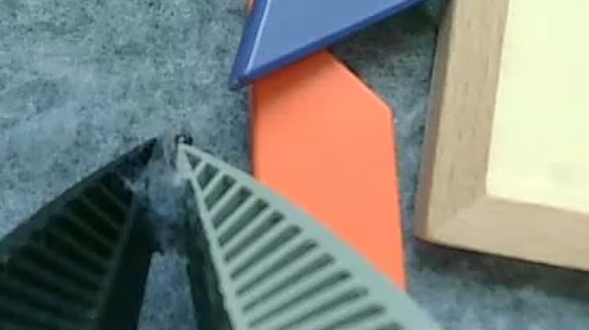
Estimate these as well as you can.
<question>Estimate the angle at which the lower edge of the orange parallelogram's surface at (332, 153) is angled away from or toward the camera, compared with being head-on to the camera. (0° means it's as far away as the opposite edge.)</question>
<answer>toward by 7°</answer>
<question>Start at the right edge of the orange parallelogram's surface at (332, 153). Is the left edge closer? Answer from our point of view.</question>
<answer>yes</answer>
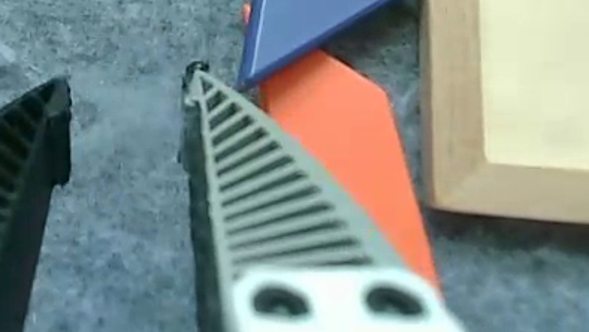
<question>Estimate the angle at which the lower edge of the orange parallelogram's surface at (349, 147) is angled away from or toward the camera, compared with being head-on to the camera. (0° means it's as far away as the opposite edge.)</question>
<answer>toward by 9°</answer>
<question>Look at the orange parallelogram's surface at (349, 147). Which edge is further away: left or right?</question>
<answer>right</answer>
